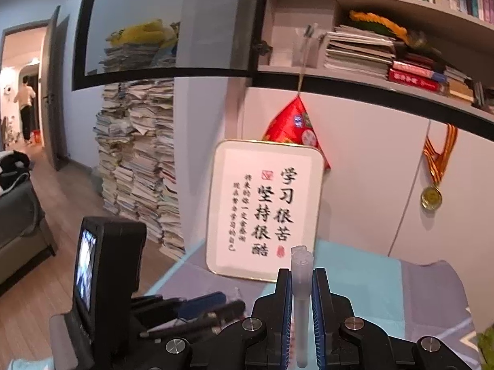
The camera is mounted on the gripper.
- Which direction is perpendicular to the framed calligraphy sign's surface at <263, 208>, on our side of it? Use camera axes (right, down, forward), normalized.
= x=-0.17, y=-0.03, z=-0.98
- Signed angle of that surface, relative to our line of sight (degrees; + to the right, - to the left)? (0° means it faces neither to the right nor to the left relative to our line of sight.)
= -6
